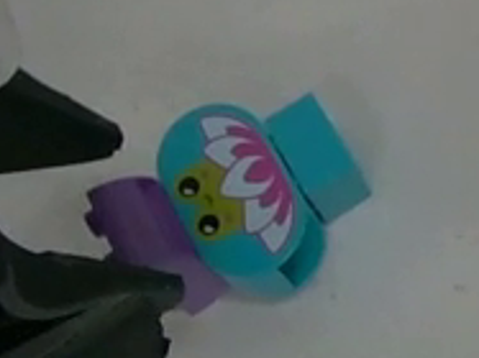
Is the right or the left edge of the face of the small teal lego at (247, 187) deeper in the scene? Left
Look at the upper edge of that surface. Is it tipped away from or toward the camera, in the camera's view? Away
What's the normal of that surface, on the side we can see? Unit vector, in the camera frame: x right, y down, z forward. x=-0.27, y=-0.34, z=-0.90
